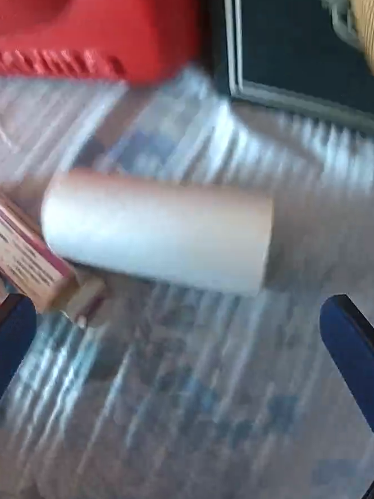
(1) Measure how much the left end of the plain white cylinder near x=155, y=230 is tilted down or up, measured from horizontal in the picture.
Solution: up by 11°
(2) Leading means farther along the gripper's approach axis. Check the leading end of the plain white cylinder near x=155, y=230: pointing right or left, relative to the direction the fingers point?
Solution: left
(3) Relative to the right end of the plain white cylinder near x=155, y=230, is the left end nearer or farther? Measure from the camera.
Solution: farther
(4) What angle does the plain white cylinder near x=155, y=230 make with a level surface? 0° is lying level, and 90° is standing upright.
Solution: 0°
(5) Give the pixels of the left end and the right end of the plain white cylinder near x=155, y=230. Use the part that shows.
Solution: x=42, y=207 and x=269, y=251
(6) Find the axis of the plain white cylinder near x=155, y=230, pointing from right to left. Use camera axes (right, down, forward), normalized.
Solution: [-0.96, -0.19, 0.19]
